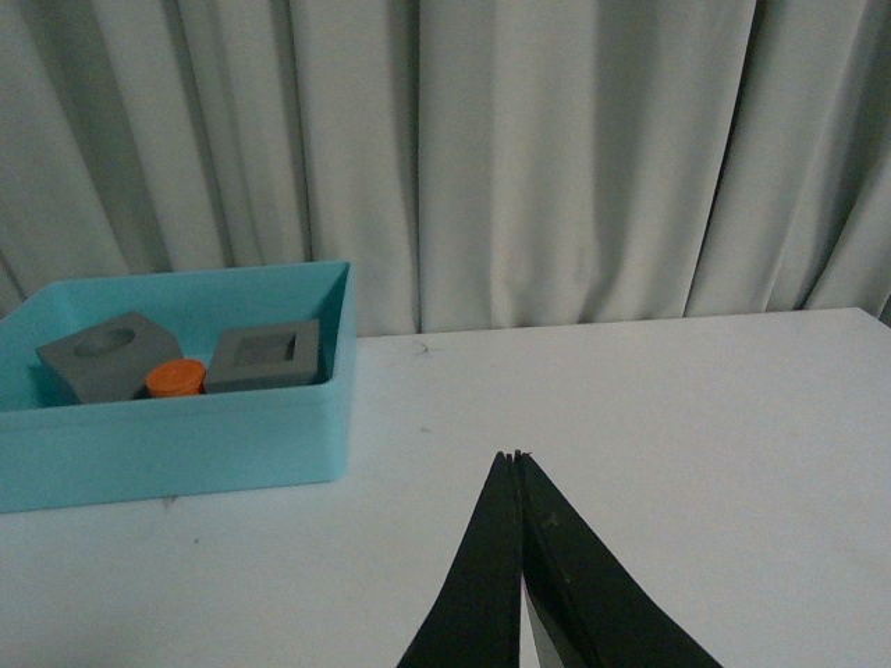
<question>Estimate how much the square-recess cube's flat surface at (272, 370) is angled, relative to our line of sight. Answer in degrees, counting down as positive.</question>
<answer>-57</answer>
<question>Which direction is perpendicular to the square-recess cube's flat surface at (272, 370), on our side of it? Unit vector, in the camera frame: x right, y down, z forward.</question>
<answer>(-0.02, -0.86, -0.51)</answer>
